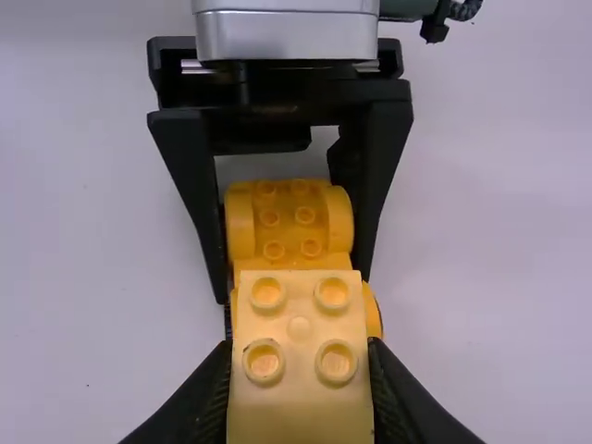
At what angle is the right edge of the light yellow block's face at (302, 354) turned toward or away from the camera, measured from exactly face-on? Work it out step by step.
Normal (right, down, forward): [0.06, -0.51, -0.86]
Result: away from the camera by 4°

